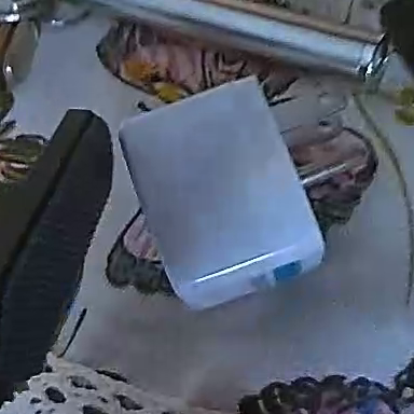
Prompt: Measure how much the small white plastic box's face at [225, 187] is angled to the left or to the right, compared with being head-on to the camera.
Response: 7° to the left

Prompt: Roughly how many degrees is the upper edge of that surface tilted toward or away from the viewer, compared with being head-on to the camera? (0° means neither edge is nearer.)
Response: 4° away from the viewer

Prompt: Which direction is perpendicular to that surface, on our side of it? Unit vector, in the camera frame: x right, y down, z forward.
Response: x=-0.14, y=-0.05, z=-0.99

